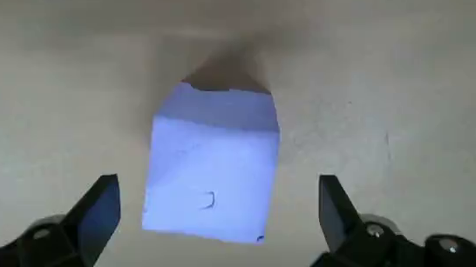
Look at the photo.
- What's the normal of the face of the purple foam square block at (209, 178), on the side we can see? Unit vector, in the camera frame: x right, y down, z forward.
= [-0.02, 0.36, -0.93]
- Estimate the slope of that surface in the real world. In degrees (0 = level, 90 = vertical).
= 2°.
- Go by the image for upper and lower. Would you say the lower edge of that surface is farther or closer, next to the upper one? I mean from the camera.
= Farther.
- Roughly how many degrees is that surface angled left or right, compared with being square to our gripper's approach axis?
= Left by 1°.
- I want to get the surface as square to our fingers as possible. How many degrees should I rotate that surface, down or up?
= Turn it up by 2°.
